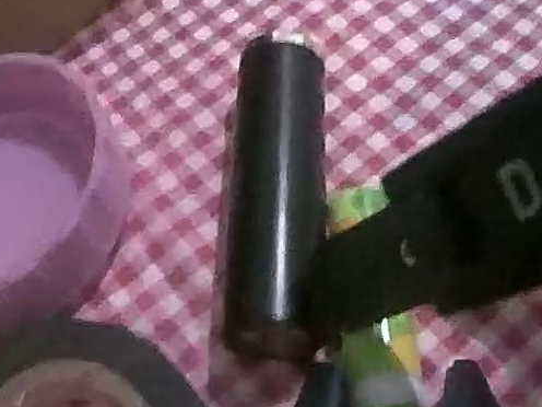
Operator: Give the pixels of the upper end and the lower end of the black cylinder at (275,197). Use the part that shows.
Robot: (291,35) and (262,360)
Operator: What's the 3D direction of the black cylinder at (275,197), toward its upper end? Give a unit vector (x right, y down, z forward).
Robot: [0.08, -0.86, 0.50]
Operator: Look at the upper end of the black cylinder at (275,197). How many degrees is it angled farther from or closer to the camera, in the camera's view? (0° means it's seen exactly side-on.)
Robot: farther by 32 deg
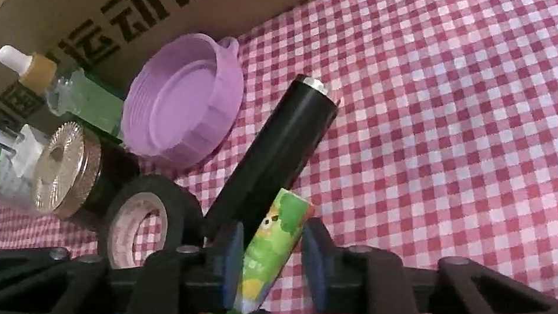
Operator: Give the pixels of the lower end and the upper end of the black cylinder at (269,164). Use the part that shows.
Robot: (210,240) and (328,87)
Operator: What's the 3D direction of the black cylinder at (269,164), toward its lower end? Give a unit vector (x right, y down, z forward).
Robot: [-0.61, 0.79, 0.03]
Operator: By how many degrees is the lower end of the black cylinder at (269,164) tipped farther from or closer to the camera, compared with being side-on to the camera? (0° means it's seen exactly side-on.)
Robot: farther by 4 deg
